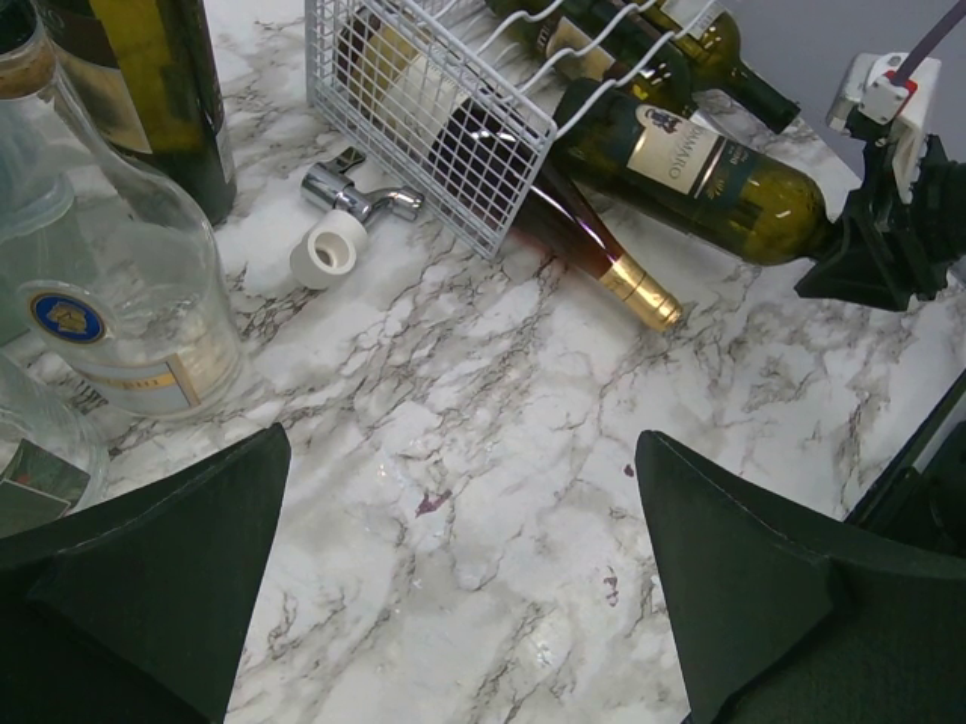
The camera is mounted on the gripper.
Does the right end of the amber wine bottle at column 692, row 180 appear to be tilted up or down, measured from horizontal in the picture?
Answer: down
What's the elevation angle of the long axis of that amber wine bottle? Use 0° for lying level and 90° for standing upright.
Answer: 9°
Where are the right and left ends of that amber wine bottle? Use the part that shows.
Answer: column 829, row 244 and column 565, row 122
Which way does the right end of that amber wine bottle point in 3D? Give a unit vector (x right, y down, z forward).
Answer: (0.88, 0.45, -0.12)
